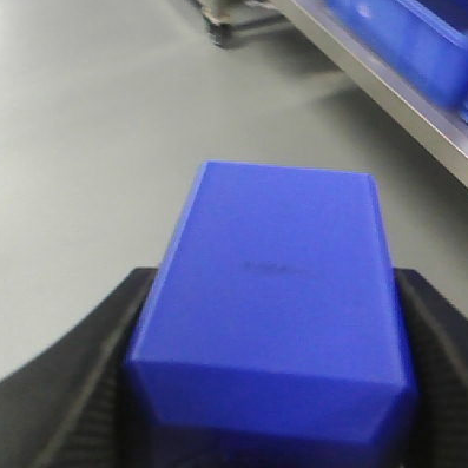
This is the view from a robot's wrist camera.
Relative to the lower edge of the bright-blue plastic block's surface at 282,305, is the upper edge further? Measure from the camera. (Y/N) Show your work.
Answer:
Normal (right, down, forward): [-0.02, -0.85, -0.52]
Result: Y
